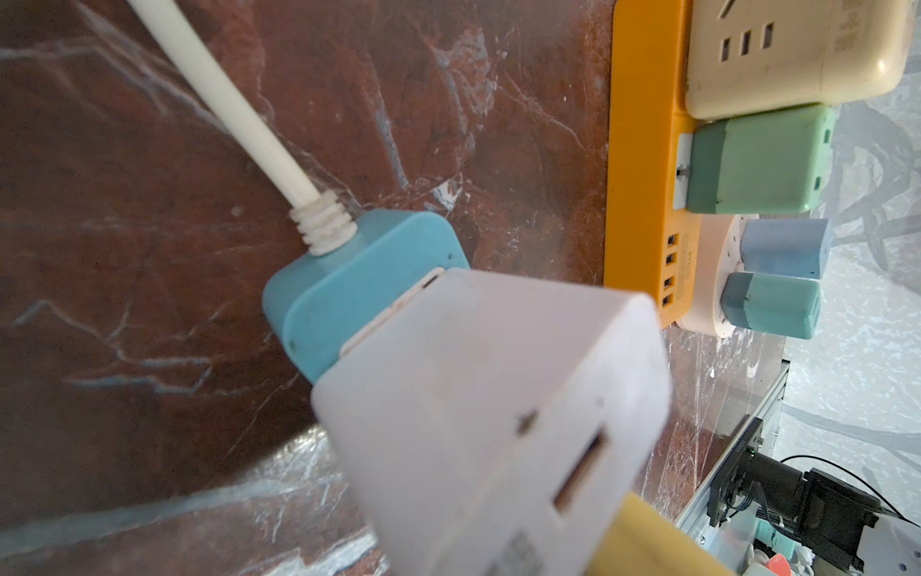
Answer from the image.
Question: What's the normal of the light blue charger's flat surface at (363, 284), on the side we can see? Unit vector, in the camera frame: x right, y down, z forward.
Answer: [0.45, 0.00, -0.89]

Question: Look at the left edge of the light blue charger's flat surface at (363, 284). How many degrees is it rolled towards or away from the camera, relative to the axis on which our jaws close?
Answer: Towards by 27°.

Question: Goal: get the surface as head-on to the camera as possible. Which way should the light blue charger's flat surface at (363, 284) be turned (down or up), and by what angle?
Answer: Turn it down by 1°.

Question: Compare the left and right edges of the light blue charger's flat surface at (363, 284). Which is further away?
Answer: Right.

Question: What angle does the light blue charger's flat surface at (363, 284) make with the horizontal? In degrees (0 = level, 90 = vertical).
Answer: 14°.

